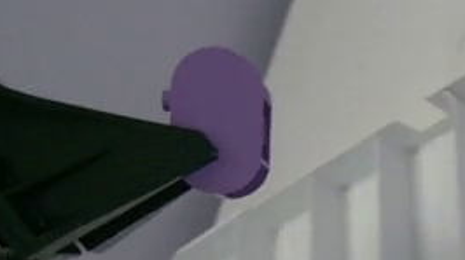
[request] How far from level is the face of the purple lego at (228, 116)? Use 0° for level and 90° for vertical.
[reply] 61°
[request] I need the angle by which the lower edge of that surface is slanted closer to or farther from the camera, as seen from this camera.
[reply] 0°
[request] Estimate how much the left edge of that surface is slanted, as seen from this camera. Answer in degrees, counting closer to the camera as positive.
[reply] -6
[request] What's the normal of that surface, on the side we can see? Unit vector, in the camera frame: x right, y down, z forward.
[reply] x=-0.10, y=0.02, z=-0.99
